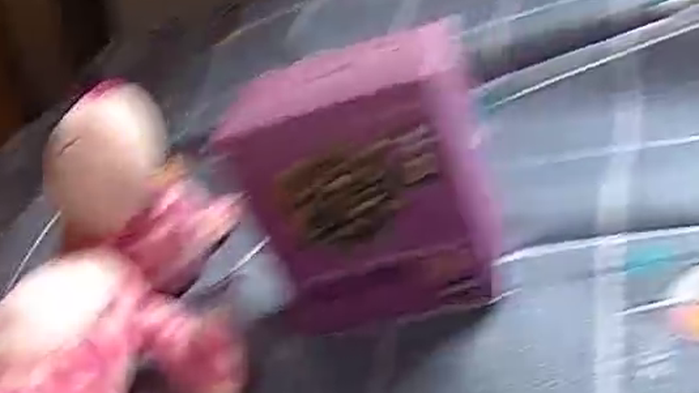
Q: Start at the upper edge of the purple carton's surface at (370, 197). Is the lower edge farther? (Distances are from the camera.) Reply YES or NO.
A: YES
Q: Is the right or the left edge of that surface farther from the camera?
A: left
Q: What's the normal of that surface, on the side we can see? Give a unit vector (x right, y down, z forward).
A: (-0.17, 0.56, -0.81)
